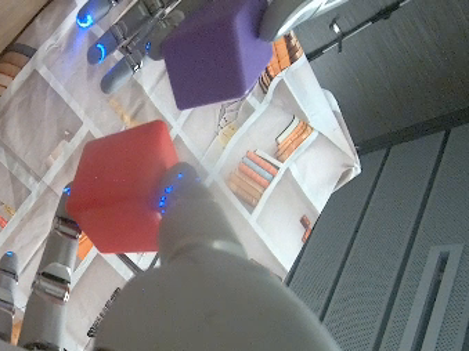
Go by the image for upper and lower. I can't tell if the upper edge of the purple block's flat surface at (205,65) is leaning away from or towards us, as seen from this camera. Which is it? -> towards
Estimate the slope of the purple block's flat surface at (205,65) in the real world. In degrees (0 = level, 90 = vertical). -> 89°
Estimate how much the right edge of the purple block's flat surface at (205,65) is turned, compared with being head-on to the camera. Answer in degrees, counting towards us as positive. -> 21
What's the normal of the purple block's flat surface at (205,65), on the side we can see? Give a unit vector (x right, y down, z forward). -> x=-0.30, y=0.62, z=-0.72
